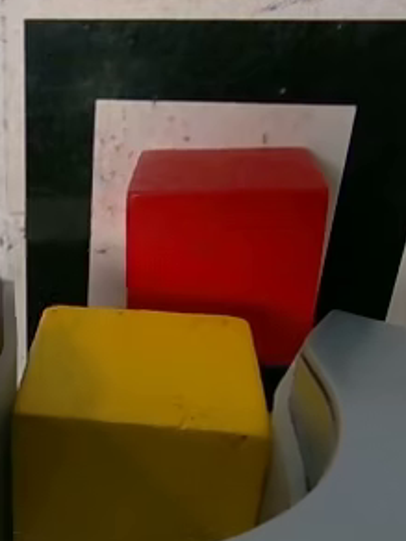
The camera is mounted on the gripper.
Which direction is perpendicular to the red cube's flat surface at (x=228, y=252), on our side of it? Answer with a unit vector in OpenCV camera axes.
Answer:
x=0.04, y=0.32, z=-0.95
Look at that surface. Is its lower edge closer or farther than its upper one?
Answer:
farther
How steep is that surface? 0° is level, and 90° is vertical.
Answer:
3 degrees
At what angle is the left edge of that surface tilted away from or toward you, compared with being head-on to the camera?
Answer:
toward me by 4 degrees
